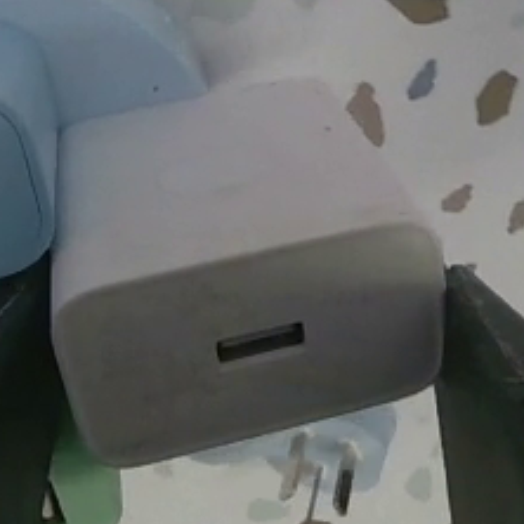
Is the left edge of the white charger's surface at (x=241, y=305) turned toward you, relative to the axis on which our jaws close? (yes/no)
Yes.
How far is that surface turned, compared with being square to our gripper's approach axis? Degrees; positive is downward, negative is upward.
-31
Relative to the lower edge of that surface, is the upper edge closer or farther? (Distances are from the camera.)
Closer.
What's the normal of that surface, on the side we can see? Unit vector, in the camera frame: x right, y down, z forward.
[0.16, 0.43, -0.89]
